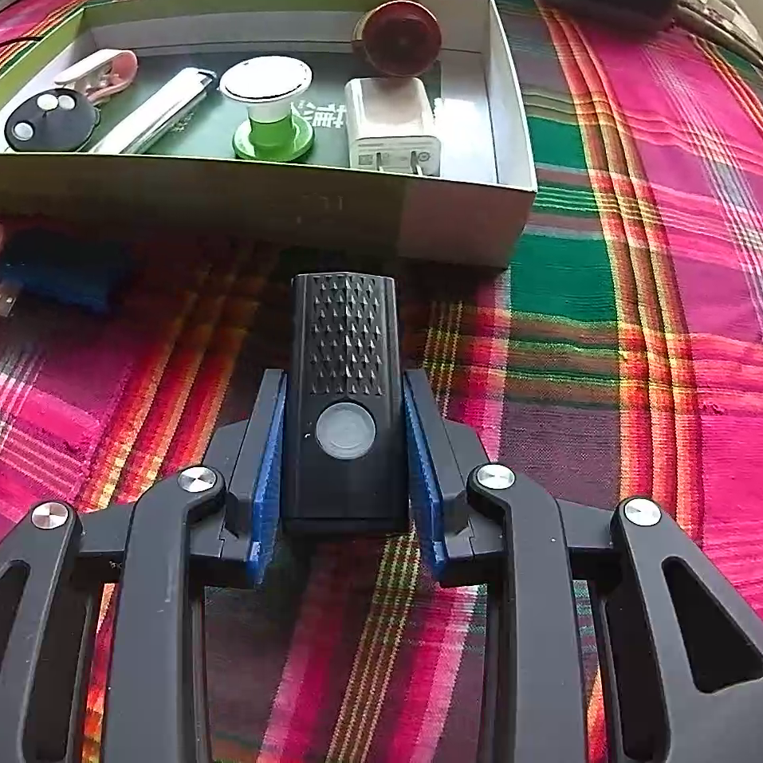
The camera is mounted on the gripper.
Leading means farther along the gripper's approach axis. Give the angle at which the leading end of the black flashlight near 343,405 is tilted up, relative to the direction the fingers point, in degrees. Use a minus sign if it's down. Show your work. Ends: upper 346,273; lower 340,536
Axis, lower to upper (right, down, forward): x=-0.01, y=-0.95, z=0.30
Fingers: x=-0.08, y=-0.48, z=0.87
Result: 44
